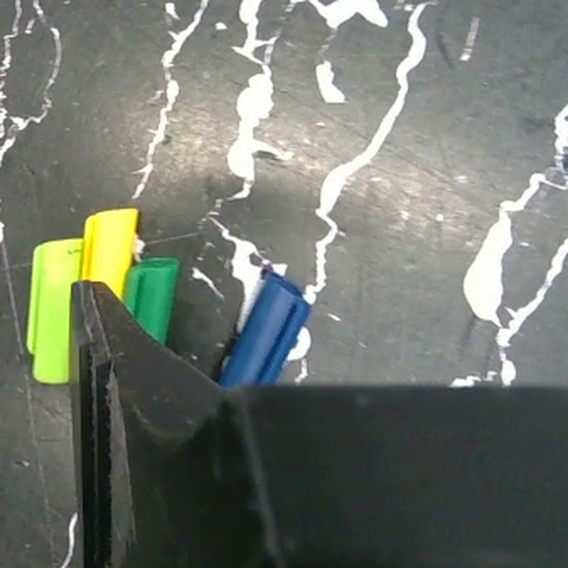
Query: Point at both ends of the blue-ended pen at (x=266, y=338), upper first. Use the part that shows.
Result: (x=296, y=283) and (x=235, y=392)
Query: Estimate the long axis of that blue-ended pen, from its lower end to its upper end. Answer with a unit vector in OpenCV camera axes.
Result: x=0.47, y=-0.87, z=-0.12
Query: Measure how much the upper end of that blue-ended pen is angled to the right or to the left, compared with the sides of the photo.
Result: 29° right
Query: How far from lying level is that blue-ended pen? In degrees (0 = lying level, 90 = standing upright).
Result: 3°
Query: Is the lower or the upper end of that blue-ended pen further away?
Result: lower
